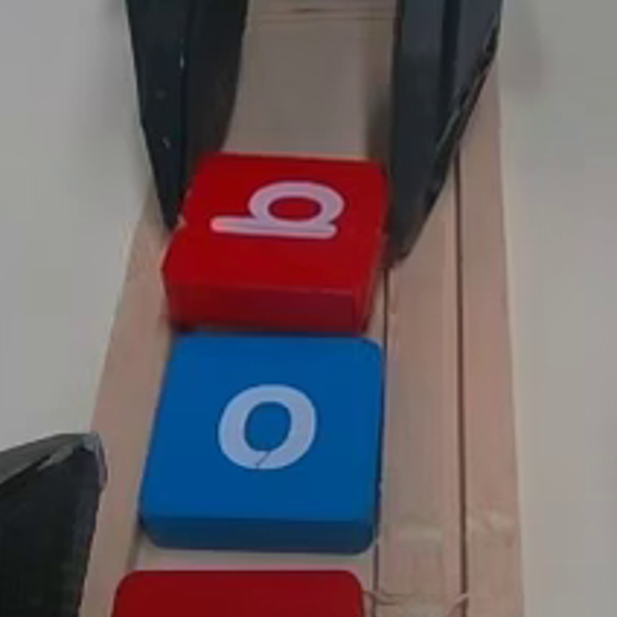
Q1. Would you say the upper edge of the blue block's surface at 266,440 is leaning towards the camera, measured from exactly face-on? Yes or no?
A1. no

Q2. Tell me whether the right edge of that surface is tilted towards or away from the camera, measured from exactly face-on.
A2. towards the camera

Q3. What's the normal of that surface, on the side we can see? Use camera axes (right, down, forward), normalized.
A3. x=-0.09, y=-0.65, z=-0.76

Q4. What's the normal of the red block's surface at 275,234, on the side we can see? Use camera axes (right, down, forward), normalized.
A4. x=-0.07, y=-0.68, z=-0.73

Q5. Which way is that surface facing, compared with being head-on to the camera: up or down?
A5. up

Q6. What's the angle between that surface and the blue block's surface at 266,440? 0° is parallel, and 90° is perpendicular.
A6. 3 degrees

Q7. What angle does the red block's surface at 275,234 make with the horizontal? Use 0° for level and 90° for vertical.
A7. 3 degrees

